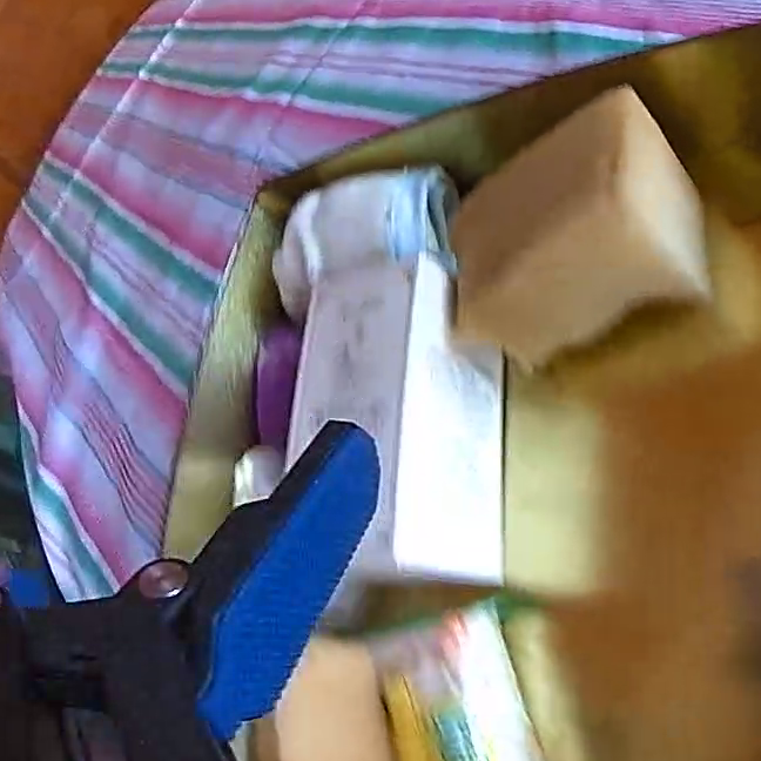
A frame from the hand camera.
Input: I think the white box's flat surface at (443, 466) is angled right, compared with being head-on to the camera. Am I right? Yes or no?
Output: yes
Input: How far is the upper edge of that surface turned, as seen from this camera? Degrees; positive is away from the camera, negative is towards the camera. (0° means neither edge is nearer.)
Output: 2
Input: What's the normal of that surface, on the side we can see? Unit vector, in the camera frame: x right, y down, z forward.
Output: x=0.71, y=-0.08, z=-0.70
